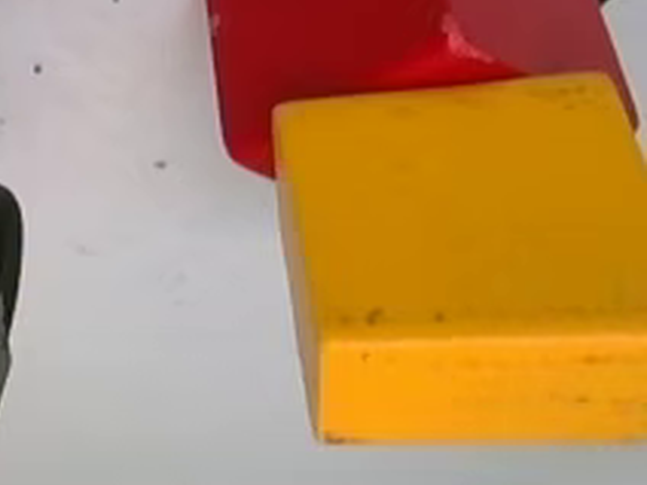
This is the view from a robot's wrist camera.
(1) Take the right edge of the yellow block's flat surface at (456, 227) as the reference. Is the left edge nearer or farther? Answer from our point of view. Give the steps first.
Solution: Normal (right, down, forward): x=0.07, y=-0.42, z=-0.91
Result: nearer
